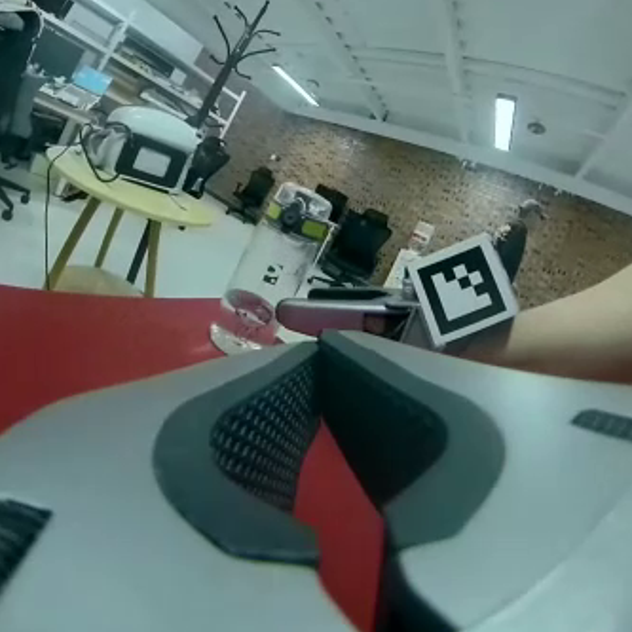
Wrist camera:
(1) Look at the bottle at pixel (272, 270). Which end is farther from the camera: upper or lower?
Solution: The lower end
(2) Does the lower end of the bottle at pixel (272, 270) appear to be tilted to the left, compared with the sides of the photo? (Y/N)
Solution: Y
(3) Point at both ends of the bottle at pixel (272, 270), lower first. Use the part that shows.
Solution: (227, 353) and (316, 193)
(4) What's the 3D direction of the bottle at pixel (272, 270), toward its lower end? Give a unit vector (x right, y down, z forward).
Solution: (-0.48, 0.77, 0.42)
